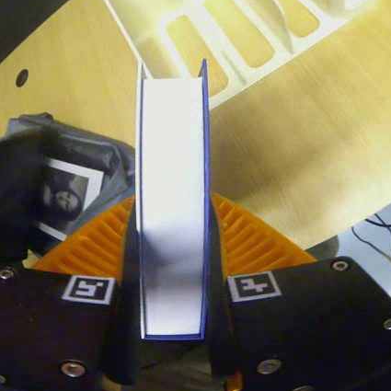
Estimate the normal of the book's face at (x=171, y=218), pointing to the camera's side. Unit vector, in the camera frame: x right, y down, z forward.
(0.05, -0.02, -1.00)
